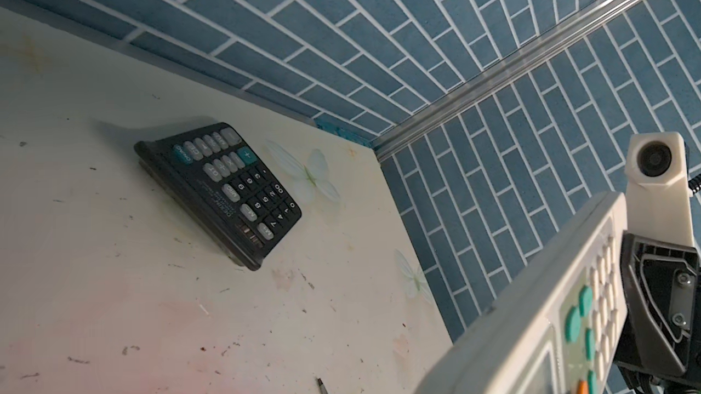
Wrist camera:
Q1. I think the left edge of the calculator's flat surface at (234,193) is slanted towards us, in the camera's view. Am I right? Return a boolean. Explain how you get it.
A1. Normal (right, down, forward): [0.78, -0.51, -0.37]
Result: True

